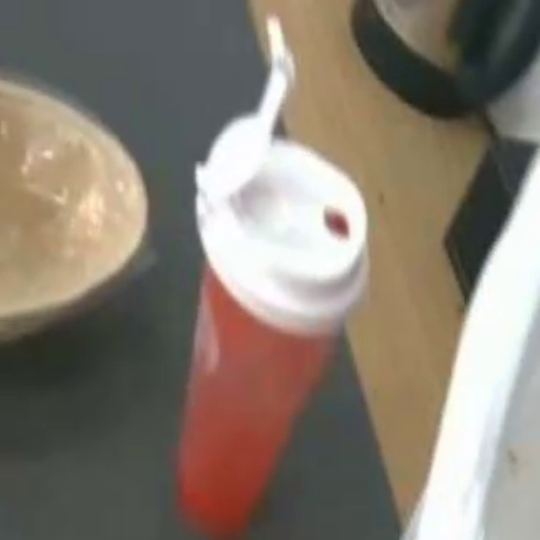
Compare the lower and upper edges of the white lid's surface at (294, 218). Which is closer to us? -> Lower
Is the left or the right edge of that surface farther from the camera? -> Right
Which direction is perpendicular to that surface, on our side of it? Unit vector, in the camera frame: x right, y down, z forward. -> x=0.24, y=-0.68, z=-0.70
